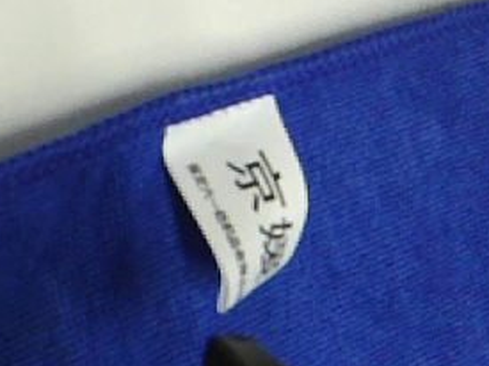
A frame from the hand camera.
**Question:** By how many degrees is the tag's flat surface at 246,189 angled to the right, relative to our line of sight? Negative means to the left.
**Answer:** 39

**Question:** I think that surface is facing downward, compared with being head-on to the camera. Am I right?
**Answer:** no

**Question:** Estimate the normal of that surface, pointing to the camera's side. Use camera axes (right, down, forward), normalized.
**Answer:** [0.59, -0.33, -0.73]

